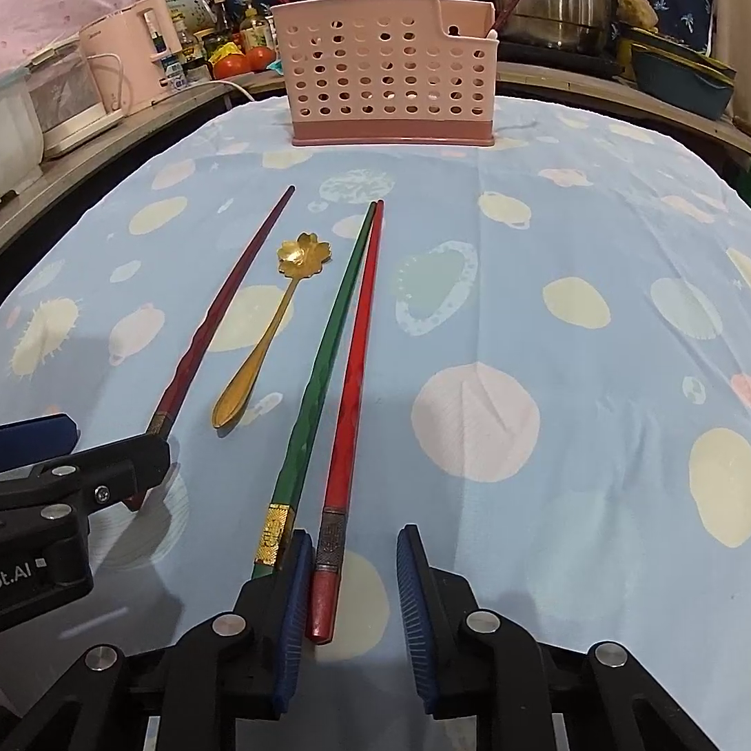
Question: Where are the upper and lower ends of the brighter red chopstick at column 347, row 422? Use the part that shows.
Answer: column 380, row 201 and column 316, row 643

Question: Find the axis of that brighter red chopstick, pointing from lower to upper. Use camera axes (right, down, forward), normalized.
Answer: [0.08, -0.75, 0.66]

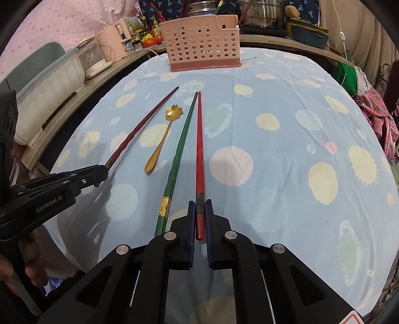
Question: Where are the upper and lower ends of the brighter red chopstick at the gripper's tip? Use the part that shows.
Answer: column 199, row 92 and column 200, row 240

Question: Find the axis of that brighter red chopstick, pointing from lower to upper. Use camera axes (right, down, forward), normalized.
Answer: [0.00, -0.75, 0.66]

